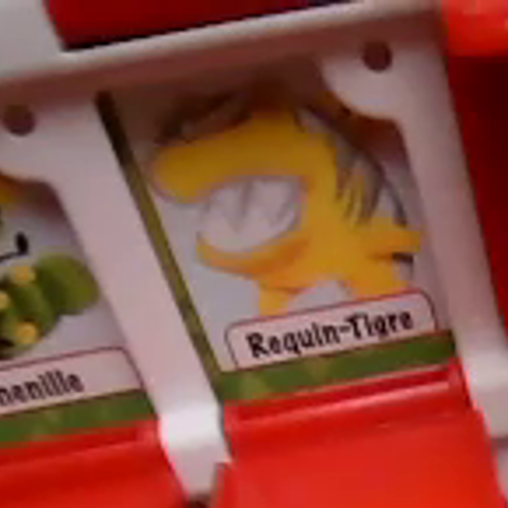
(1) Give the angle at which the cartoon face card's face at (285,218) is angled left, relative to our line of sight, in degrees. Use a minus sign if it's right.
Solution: 1
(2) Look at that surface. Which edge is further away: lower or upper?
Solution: lower
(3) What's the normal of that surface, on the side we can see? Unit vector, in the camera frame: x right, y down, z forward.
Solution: [-0.03, 0.35, -0.94]
